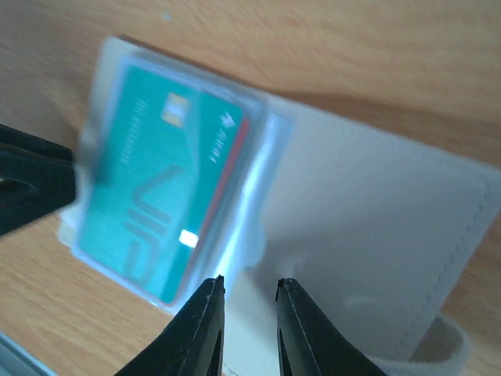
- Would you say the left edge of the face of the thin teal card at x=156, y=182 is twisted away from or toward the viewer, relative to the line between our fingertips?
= away from the viewer
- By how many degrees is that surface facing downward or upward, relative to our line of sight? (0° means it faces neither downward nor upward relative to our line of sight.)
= 6 degrees downward
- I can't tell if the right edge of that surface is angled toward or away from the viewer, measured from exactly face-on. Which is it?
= toward the viewer
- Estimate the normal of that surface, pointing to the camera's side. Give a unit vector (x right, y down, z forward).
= x=-0.34, y=0.10, z=-0.93
